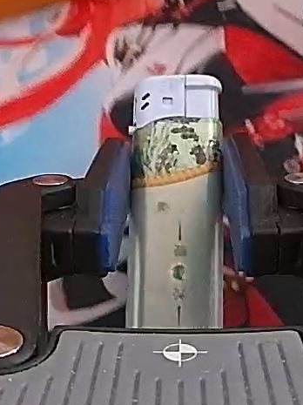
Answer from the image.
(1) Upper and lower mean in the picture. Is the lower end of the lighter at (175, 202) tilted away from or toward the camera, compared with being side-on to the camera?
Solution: Toward
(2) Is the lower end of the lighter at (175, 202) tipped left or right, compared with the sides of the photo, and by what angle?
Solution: Left by 2°
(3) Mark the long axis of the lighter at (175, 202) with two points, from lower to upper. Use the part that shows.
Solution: (171, 329) and (180, 74)
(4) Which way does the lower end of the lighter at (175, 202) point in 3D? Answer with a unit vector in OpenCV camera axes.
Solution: [-0.05, 0.96, -0.29]
